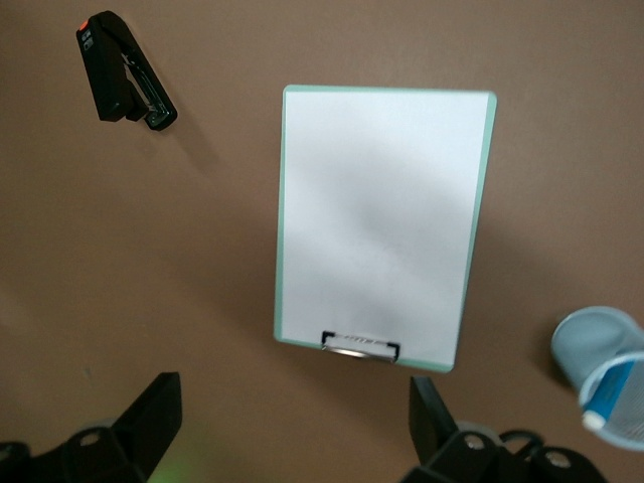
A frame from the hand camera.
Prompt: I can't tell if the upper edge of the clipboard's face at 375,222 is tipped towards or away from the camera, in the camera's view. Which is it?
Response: towards the camera

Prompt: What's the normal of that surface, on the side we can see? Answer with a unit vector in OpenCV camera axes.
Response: x=-0.26, y=0.21, z=-0.94

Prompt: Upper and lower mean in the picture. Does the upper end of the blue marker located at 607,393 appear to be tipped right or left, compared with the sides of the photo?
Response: right

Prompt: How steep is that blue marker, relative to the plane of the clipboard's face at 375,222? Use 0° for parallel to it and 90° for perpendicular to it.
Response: 50 degrees

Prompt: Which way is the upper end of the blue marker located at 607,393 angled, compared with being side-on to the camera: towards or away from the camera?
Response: away from the camera

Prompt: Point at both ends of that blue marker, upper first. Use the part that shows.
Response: 627,358 and 587,428

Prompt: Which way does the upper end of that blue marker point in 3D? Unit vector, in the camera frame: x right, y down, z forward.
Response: x=0.75, y=-0.42, z=0.52

